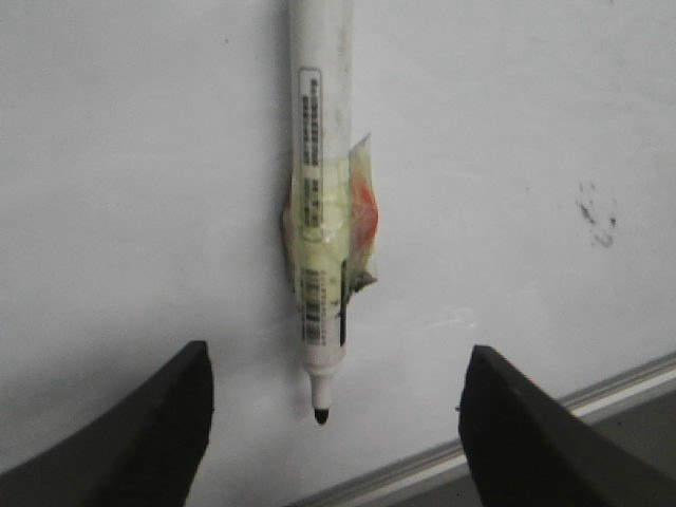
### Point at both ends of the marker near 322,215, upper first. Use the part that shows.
321,0 and 322,424

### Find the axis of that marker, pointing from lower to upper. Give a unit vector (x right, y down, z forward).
[0.01, -0.92, -0.40]

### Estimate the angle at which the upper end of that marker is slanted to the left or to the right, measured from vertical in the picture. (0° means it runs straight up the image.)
0 degrees

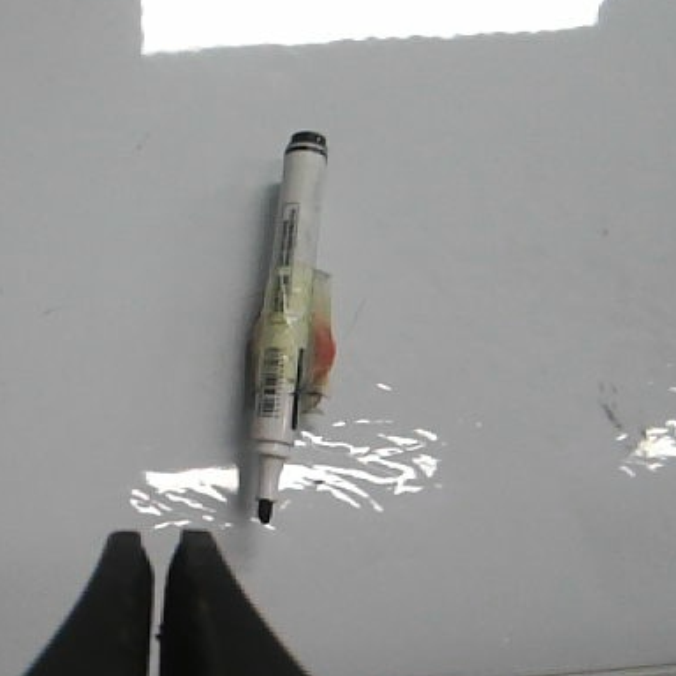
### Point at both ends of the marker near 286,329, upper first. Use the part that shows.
309,132 and 264,522

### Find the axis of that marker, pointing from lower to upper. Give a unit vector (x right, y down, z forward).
[0.09, -0.96, 0.26]

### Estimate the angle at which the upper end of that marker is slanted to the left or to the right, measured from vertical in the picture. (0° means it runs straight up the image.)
right by 7 degrees

